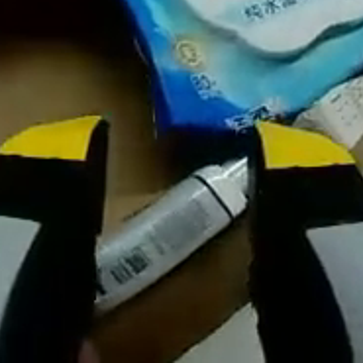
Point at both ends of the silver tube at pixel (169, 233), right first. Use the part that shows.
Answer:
(251, 162) and (82, 295)
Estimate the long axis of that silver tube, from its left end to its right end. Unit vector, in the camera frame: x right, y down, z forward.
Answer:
[0.71, -0.60, 0.36]
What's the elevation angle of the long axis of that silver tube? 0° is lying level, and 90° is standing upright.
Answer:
1°
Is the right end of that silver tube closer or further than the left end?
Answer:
Further
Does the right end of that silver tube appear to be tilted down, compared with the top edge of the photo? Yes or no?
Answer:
No
